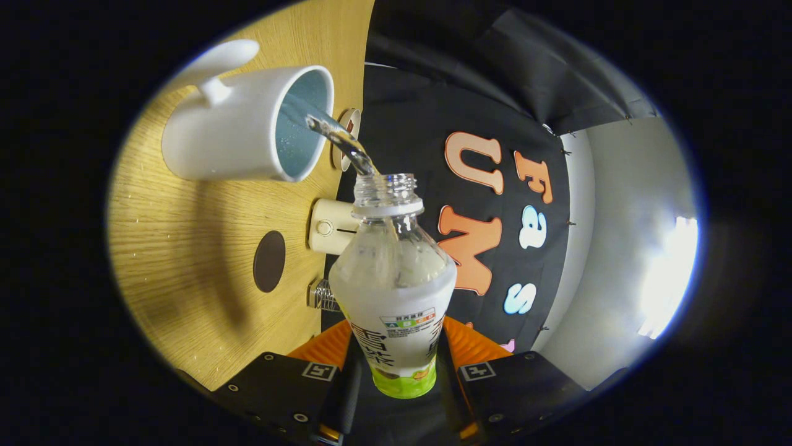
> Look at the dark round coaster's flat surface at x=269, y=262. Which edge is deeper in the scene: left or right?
right
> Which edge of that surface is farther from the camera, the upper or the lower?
lower
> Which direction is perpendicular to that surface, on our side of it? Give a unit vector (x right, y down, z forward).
x=0.99, y=0.13, z=0.11
